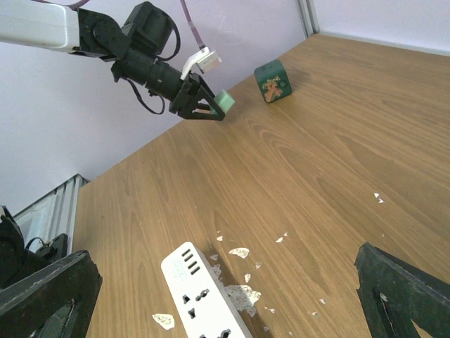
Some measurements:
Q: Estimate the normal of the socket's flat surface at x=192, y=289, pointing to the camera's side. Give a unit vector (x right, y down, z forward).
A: [-0.42, -0.67, -0.61]
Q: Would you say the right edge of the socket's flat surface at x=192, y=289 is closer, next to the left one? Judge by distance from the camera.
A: Yes
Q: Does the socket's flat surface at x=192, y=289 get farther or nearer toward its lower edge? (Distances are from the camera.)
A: Nearer
